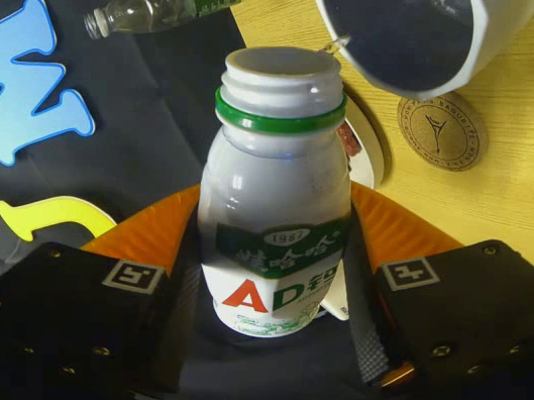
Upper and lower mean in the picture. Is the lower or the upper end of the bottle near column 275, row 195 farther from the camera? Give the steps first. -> Ends: upper column 283, row 47; lower column 265, row 337
Axis, lower to upper (right, down, forward): x=0.04, y=-0.86, z=-0.51
Result: Lower.
